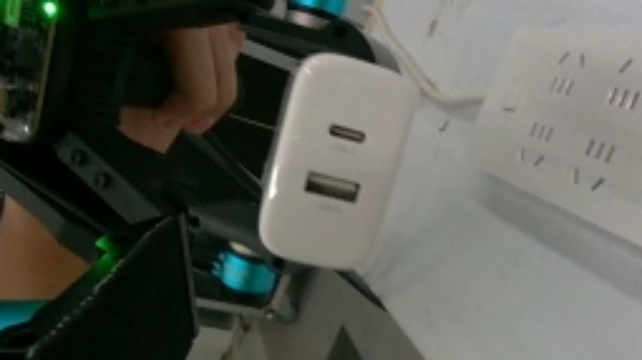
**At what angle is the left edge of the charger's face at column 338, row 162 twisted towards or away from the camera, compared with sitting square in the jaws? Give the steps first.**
Normal (right, down, forward): x=-0.03, y=0.17, z=-0.98
Line between the fingertips: x=0.99, y=0.00, z=-0.10
Result: Towards by 4 degrees

